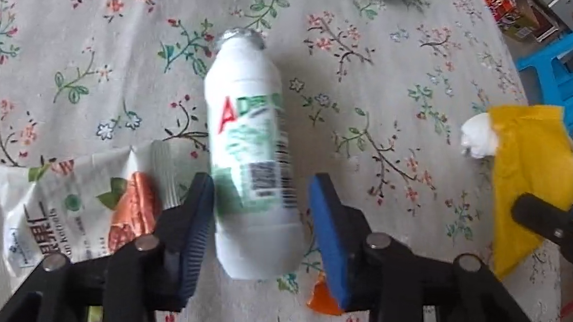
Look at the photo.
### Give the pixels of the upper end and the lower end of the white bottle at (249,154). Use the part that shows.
(238,29) and (262,279)

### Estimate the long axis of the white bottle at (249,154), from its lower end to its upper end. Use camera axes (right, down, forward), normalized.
x=-0.12, y=-0.97, z=0.20

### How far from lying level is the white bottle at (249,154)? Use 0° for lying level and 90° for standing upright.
0°

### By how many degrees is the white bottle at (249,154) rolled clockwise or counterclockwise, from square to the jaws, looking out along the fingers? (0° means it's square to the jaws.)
CCW by 7°

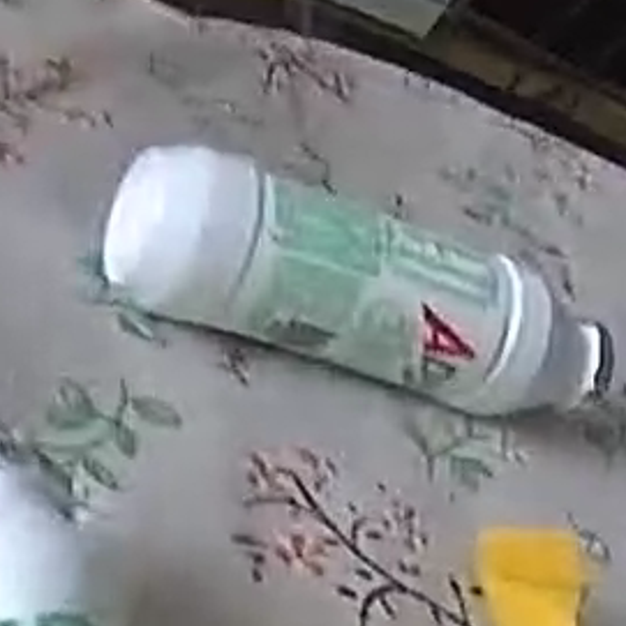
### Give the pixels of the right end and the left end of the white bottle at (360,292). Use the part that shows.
(604,389) and (110,210)

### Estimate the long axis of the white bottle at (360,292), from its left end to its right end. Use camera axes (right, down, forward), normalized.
x=0.87, y=0.30, z=0.39

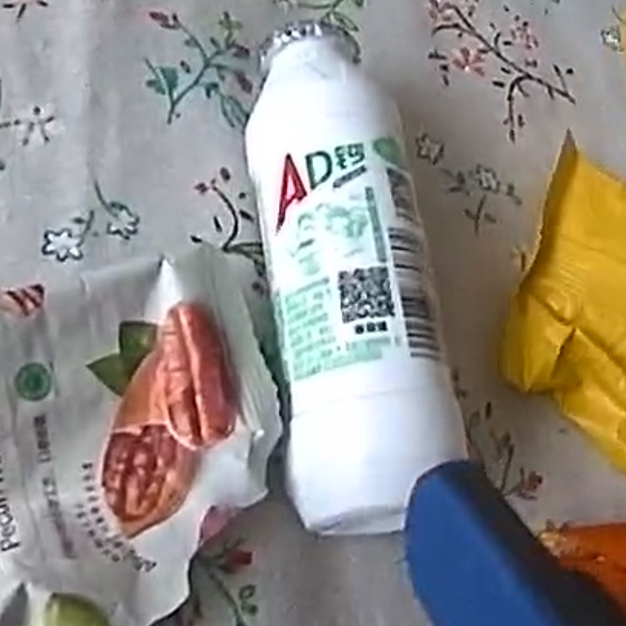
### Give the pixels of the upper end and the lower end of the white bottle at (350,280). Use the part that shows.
(301,27) and (382,534)

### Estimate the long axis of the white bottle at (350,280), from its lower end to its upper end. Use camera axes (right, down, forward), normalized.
x=-0.13, y=-0.91, z=0.38

